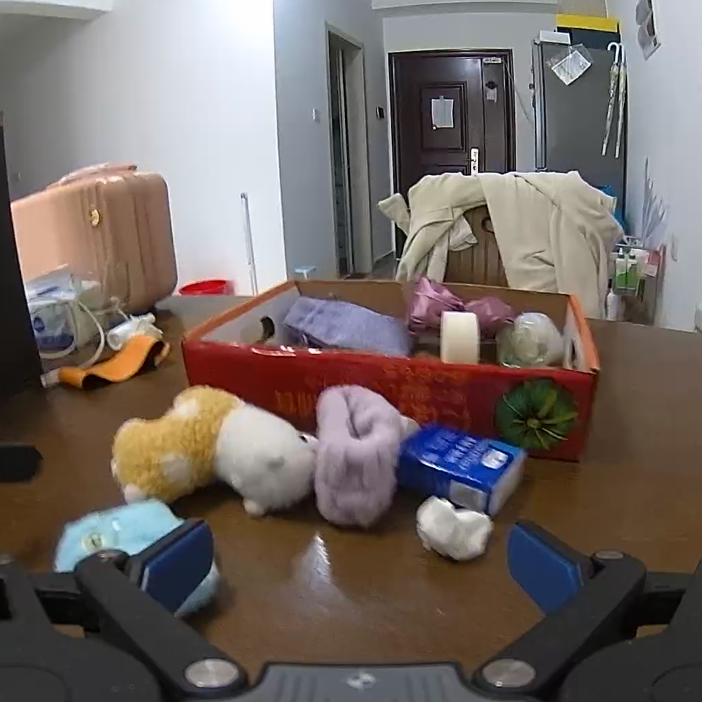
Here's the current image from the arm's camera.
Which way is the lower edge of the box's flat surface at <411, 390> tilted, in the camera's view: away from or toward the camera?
Away
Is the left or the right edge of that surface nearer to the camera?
Right
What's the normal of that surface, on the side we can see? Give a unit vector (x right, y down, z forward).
[-0.33, 0.38, -0.87]
